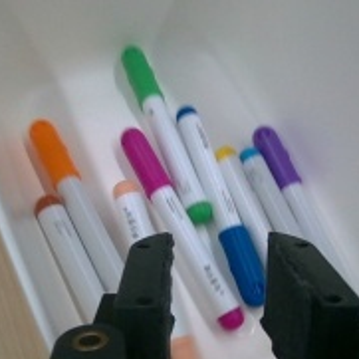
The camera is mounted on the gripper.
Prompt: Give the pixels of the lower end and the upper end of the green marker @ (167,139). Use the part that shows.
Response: (204,223) and (128,47)

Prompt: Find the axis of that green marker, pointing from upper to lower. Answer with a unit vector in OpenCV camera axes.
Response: [0.36, 0.84, -0.41]

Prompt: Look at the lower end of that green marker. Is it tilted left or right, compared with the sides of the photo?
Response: right

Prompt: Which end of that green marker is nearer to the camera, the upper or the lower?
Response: lower

